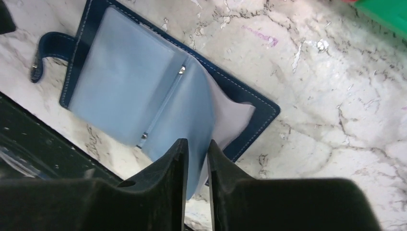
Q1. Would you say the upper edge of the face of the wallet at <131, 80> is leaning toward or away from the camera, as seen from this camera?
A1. toward the camera

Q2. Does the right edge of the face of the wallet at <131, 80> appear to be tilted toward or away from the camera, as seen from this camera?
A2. toward the camera

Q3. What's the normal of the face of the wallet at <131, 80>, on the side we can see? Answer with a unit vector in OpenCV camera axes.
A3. [-0.17, 0.38, -0.91]

